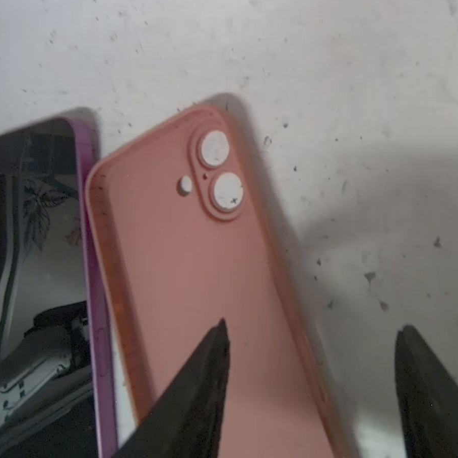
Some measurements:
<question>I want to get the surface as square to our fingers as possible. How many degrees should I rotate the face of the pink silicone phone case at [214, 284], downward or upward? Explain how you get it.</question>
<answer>Normal (right, down, forward): [-0.49, 0.09, -0.87]
Fingers: [0.19, -0.63, 0.76]
Result: turn it 33° down</answer>
